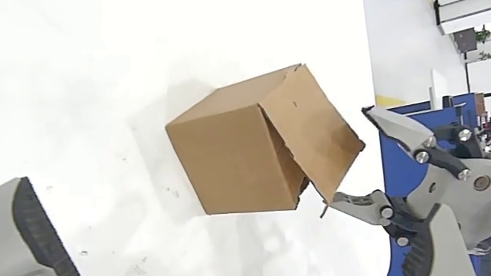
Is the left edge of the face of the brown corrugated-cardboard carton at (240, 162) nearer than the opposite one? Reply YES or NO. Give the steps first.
Normal (right, down, forward): [-0.42, 0.40, -0.81]
Result: NO
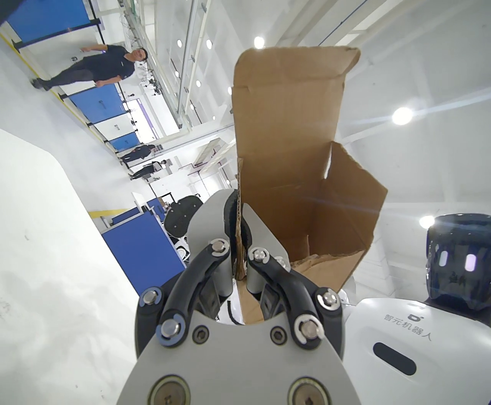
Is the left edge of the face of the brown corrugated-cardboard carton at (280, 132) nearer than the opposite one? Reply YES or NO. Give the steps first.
Normal (right, down, forward): [0.19, 0.63, -0.75]
Result: YES
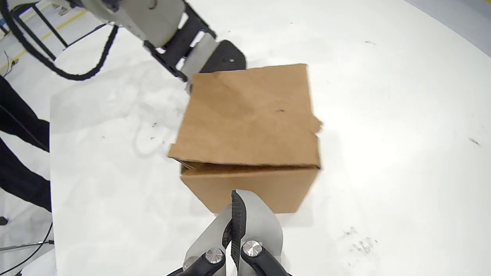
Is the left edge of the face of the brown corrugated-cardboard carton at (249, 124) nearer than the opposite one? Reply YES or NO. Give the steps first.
Normal (right, down, forward): [-0.15, -0.62, -0.77]
Result: NO
